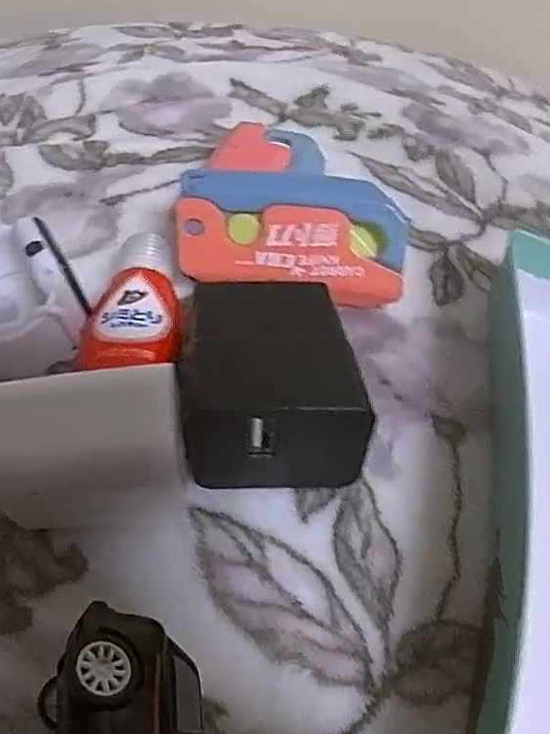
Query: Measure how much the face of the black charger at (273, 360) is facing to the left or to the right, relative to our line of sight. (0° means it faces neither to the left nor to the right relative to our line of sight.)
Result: 5 degrees to the right
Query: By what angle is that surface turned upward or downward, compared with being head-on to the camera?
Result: 48 degrees upward
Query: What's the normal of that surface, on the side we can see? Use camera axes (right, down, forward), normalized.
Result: (0.06, -0.73, -0.68)
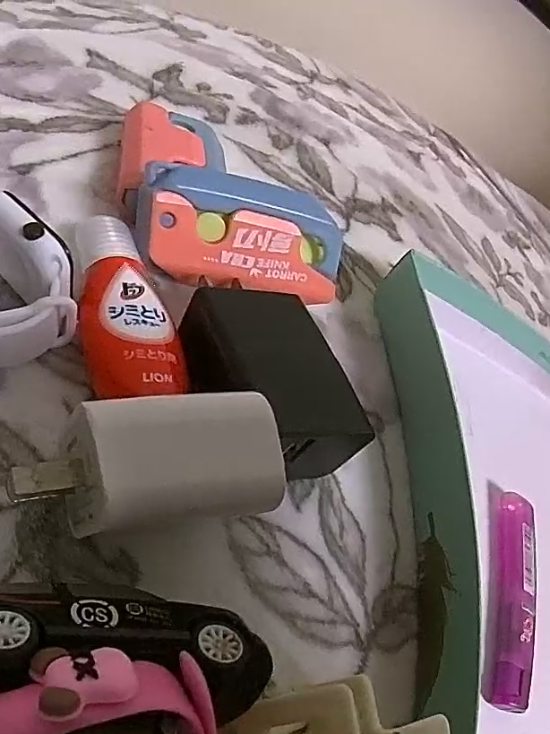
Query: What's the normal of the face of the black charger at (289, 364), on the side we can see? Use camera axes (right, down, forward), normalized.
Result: (0.45, -0.60, -0.66)
